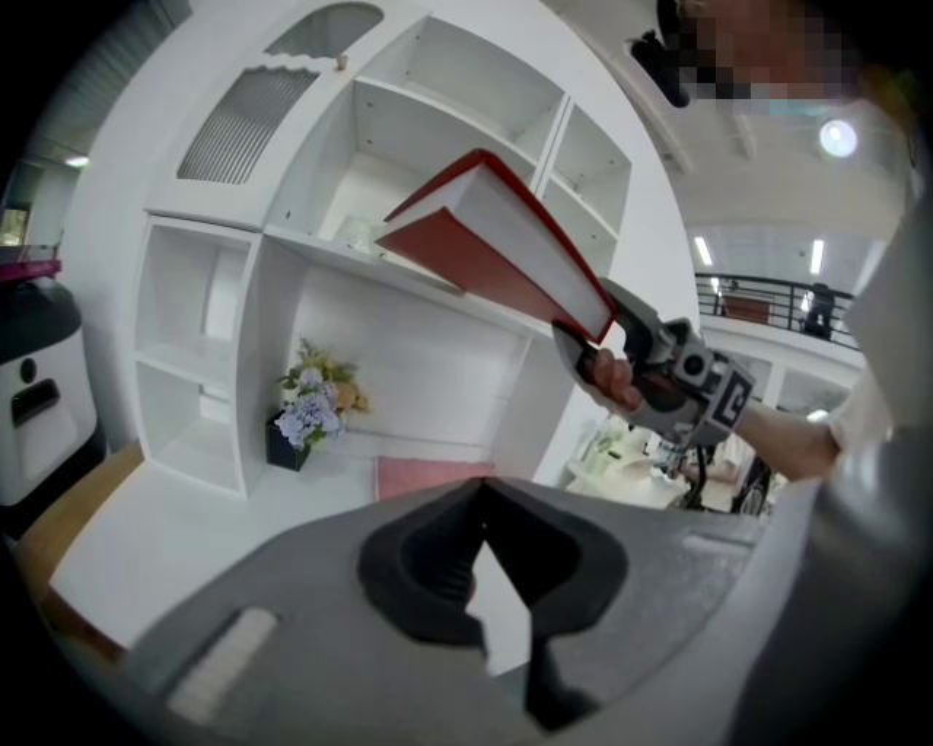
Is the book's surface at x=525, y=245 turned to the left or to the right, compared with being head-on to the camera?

Right

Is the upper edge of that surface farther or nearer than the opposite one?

Nearer

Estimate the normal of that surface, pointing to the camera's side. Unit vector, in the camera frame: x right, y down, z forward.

x=0.43, y=0.55, z=-0.71

